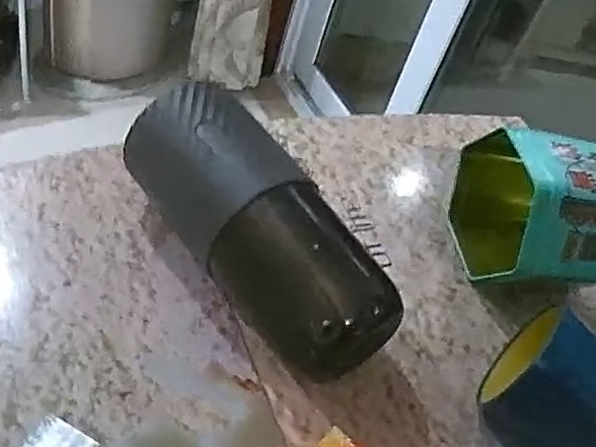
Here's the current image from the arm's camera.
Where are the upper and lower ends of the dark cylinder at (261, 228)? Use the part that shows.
(151, 103) and (369, 356)

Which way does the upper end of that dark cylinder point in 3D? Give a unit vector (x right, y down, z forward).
(-0.61, -0.71, 0.34)

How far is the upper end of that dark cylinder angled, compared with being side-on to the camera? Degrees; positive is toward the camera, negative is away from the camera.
-24

